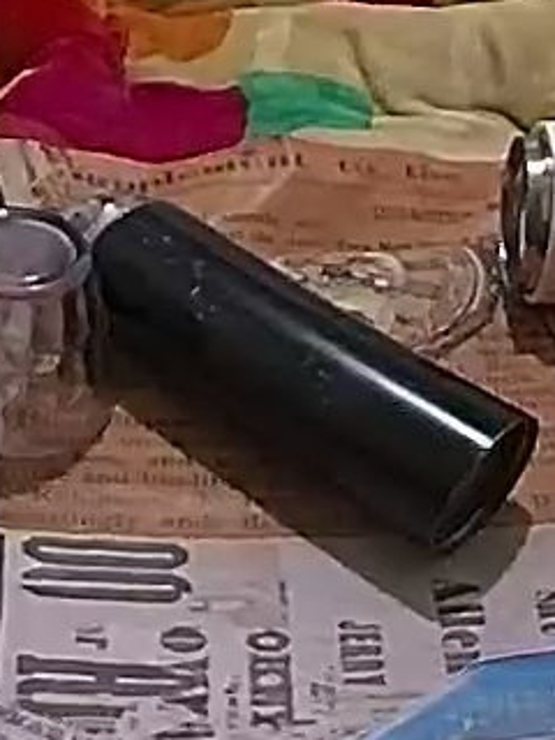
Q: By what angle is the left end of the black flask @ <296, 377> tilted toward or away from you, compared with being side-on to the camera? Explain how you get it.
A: Ends: left <95, 230>; right <503, 511>
Axis, right to left (right, down, forward): [-0.73, -0.55, 0.40]
Result: 23° away.
